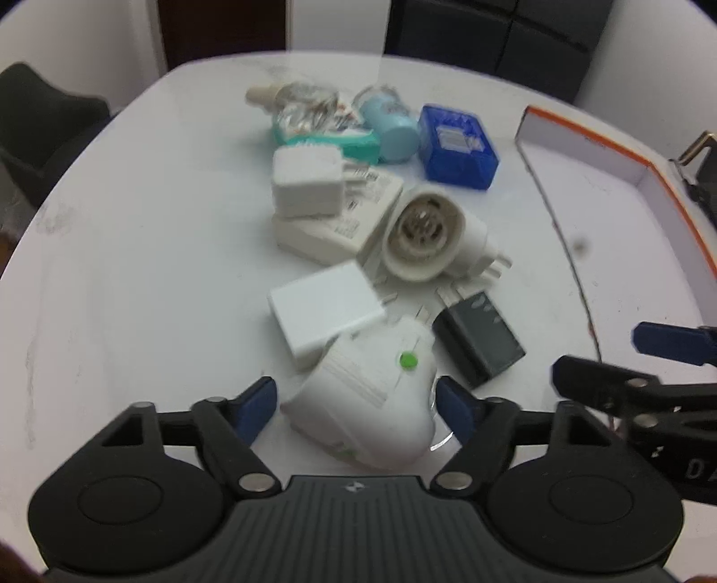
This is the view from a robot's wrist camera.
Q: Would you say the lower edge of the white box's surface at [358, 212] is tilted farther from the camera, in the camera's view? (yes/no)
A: No.
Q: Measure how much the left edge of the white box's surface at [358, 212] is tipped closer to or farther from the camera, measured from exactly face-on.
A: Closer by 10°.
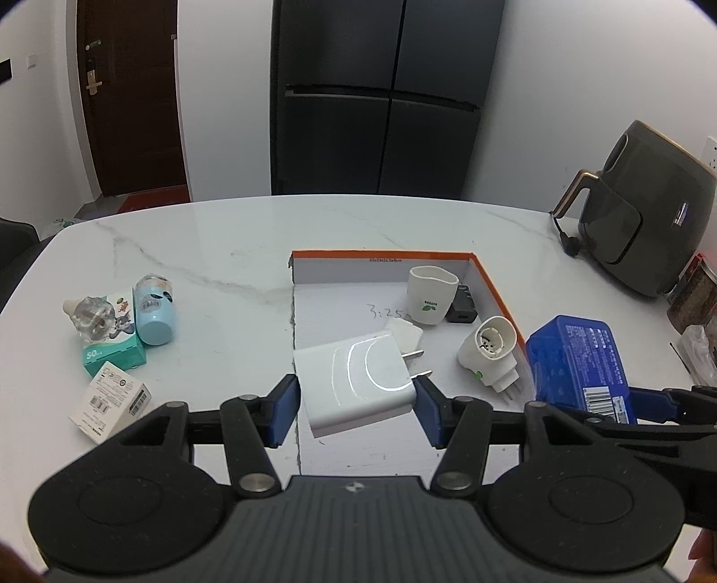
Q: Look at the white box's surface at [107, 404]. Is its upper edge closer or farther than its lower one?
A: Farther.
